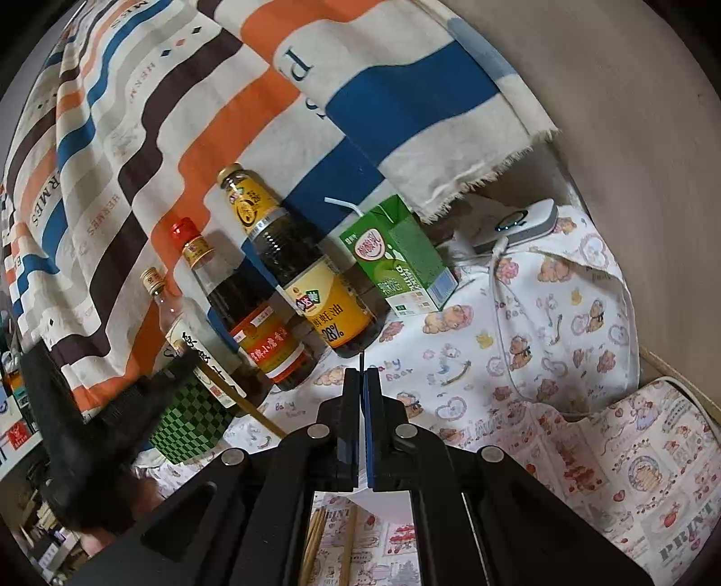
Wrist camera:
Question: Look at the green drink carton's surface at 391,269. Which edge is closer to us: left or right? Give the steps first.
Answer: Normal (right, down, forward): (-0.67, 0.58, -0.47)
Result: the right edge

